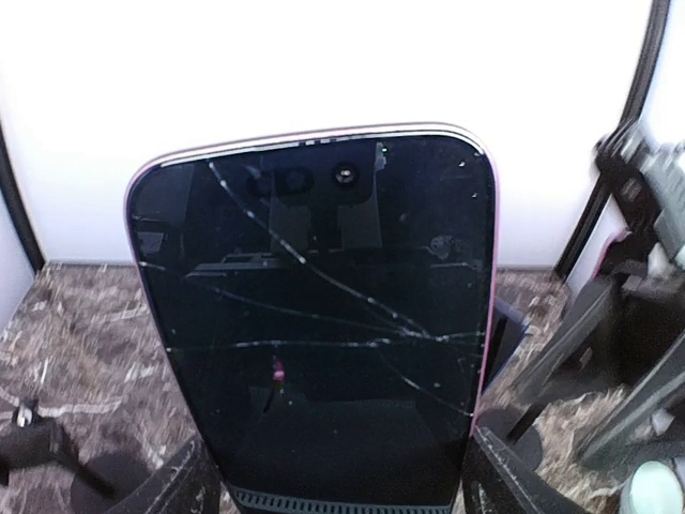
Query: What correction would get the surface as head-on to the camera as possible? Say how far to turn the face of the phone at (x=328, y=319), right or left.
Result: turn it right by 3°
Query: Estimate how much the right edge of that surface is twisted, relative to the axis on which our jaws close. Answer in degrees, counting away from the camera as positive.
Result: -1
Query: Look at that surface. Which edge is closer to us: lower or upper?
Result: upper
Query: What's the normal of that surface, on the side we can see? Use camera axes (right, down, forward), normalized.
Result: [-0.01, 0.33, -0.94]
